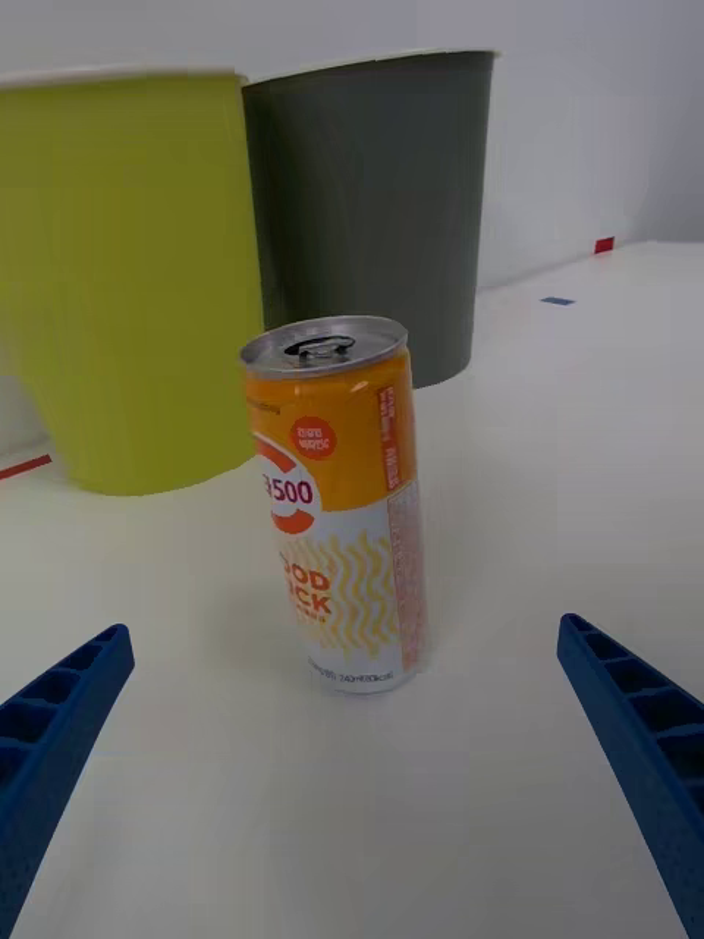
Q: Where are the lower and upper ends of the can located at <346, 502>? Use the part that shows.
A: <368, 692> and <326, 318>
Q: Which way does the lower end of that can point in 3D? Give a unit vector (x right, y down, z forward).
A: [0.09, 0.87, 0.48]
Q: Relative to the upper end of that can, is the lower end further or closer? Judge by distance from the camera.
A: further
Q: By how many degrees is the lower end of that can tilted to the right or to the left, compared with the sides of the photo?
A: 6° right
